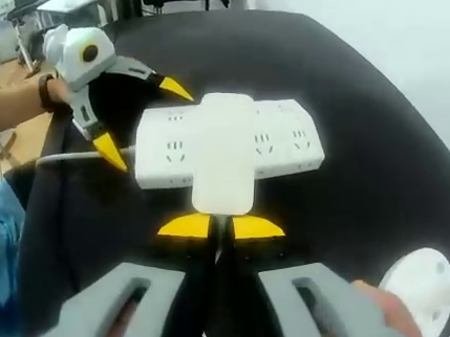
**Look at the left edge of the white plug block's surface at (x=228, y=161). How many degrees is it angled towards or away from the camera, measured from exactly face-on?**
8° away

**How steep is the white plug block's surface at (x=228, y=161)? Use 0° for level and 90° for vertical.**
26°

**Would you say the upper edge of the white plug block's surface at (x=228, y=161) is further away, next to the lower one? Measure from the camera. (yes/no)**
yes

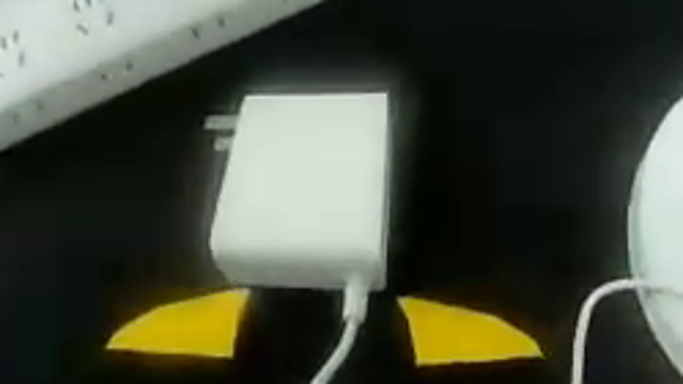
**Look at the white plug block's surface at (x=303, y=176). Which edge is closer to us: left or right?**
right

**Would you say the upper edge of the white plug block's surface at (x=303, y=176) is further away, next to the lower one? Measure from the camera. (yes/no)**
yes

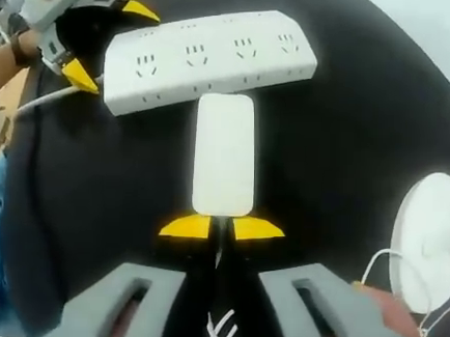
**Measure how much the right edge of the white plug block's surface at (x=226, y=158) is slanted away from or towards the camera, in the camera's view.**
2° towards

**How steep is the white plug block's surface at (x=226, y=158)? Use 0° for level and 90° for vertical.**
11°

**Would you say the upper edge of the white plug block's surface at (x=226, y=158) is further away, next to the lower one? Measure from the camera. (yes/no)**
yes

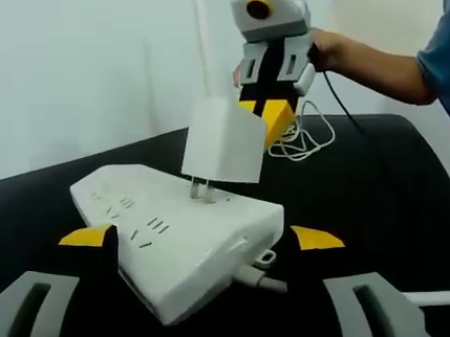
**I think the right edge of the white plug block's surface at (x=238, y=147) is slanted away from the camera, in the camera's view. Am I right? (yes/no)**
yes

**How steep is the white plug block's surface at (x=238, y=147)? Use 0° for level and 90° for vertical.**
88°

